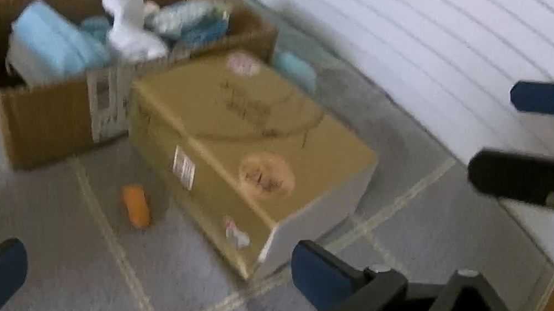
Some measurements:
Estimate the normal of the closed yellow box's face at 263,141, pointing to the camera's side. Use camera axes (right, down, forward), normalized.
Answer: x=0.26, y=-0.69, z=-0.67
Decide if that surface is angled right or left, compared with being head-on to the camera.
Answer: right
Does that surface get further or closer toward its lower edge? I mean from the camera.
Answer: closer
